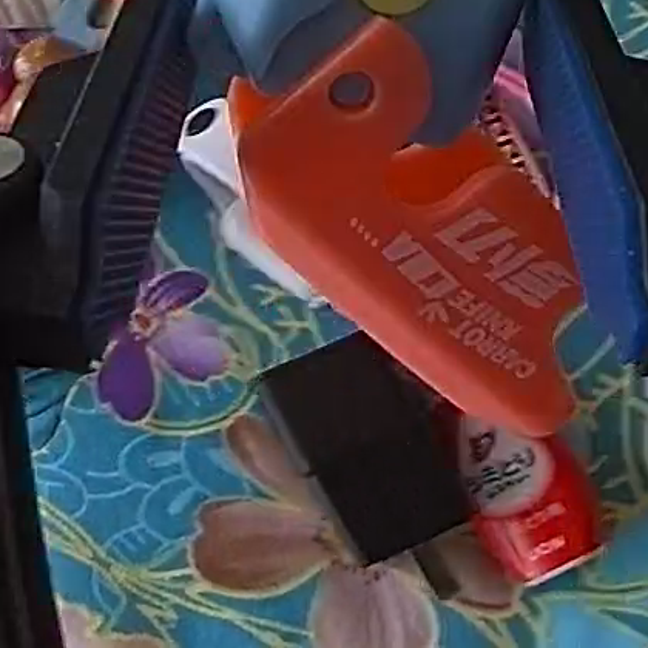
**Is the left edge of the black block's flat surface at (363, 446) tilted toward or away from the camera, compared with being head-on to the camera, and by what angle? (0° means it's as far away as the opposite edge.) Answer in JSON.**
{"direction": "away", "degrees": 1}

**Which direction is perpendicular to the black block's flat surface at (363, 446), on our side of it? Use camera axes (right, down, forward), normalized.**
[-0.06, -0.13, -0.99]

